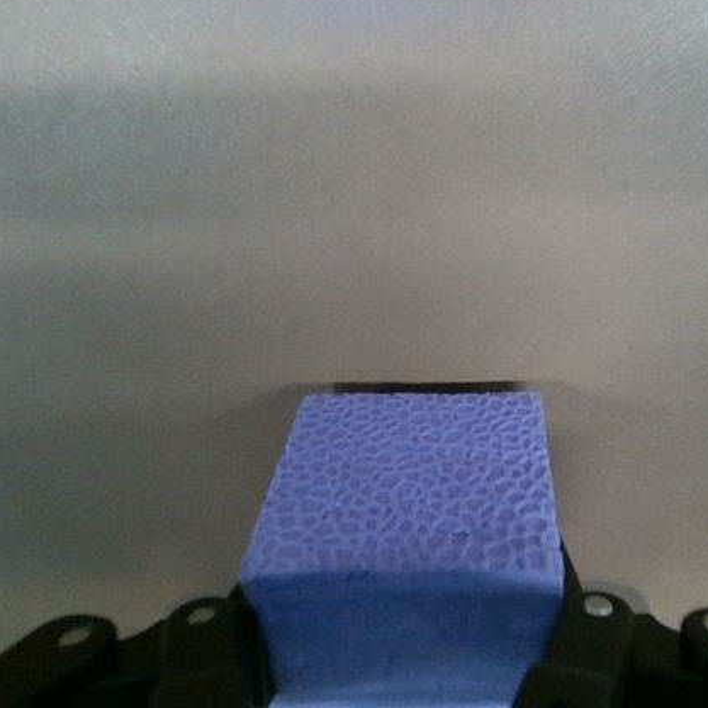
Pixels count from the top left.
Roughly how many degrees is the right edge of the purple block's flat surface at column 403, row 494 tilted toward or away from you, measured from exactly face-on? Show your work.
Normal (right, down, forward): [-0.09, -0.87, -0.48]
Result: Toward me by 5°
